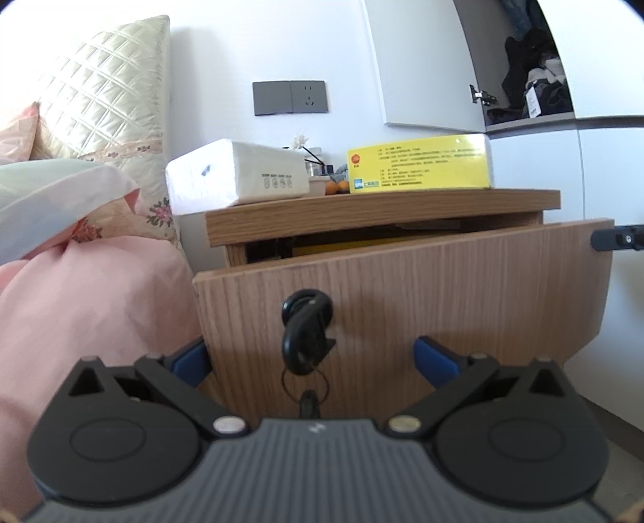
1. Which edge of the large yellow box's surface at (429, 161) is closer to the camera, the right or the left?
the right edge
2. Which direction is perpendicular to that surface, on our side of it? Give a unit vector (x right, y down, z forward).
[-0.64, 0.23, -0.73]
